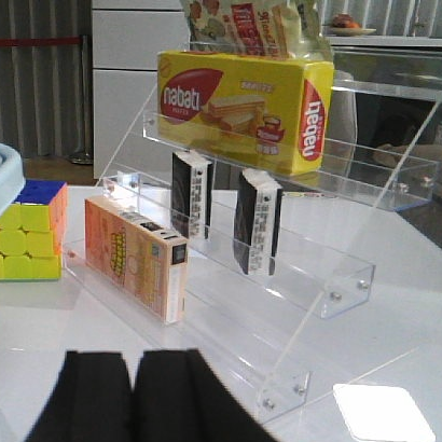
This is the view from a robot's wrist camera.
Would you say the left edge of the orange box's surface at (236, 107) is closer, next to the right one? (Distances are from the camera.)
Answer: No
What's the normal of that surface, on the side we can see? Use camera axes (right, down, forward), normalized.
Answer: (-0.73, 0.21, -0.65)
